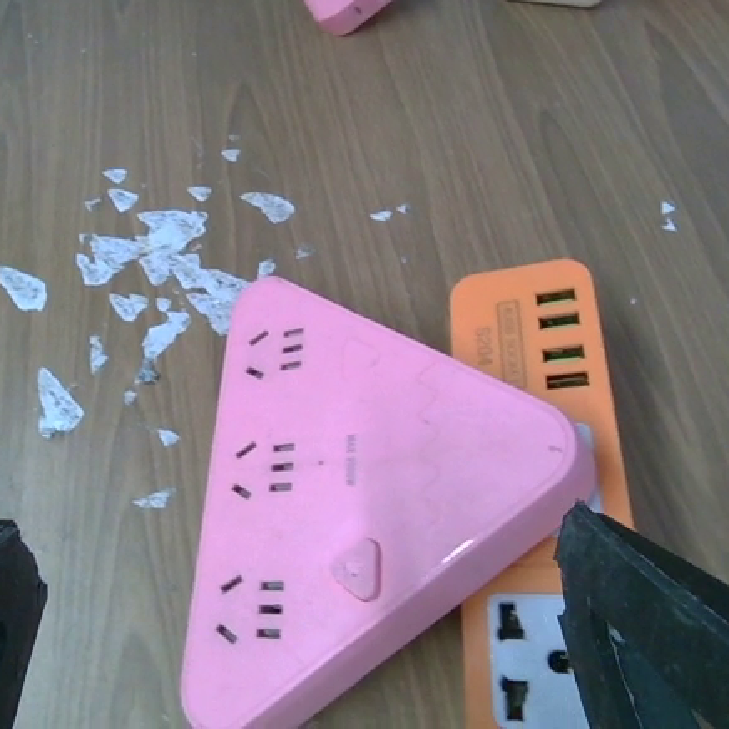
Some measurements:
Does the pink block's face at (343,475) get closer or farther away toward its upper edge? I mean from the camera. Farther away
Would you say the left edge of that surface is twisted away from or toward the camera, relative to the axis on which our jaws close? Away from the camera
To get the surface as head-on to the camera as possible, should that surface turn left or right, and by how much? Turn it 25 deg right
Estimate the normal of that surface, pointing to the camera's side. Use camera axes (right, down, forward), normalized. [-0.39, -0.41, -0.83]
